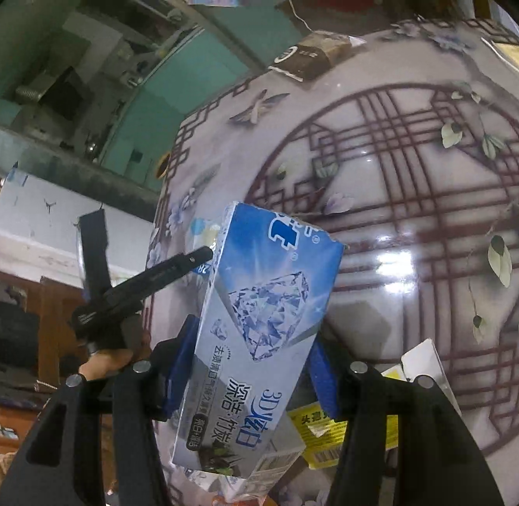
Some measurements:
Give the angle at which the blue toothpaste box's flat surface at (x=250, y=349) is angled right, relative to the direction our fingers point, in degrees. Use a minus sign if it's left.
-3
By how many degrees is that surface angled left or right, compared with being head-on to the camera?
2 degrees left
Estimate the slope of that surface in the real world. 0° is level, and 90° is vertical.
37 degrees
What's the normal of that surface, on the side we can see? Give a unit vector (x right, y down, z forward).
(0.00, -0.10, -0.99)
